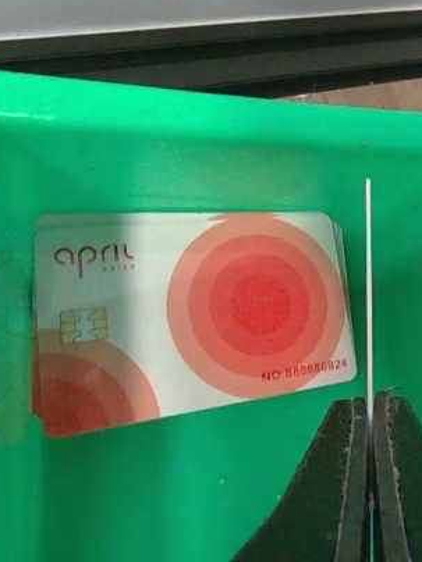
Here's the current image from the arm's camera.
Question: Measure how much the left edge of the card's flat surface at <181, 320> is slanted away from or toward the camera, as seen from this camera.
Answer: toward the camera by 5°

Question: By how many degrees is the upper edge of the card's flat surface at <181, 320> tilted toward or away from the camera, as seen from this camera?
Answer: away from the camera by 7°

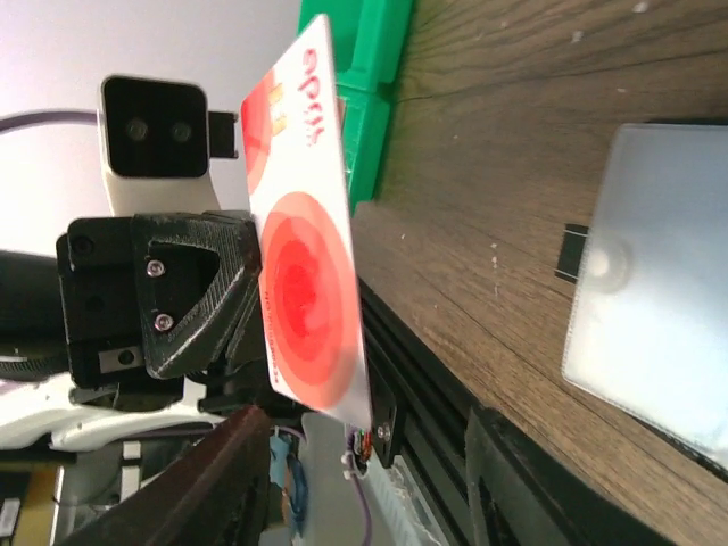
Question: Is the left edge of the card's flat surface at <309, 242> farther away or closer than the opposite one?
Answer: farther away

